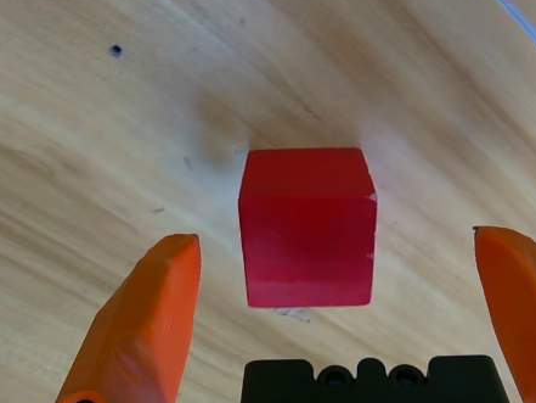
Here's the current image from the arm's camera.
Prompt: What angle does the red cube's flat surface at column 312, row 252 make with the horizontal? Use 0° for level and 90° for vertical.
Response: 1°.

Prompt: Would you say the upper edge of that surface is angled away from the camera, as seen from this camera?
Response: No.

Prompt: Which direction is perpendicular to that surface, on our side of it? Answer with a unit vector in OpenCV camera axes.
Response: x=-0.05, y=0.45, z=-0.89

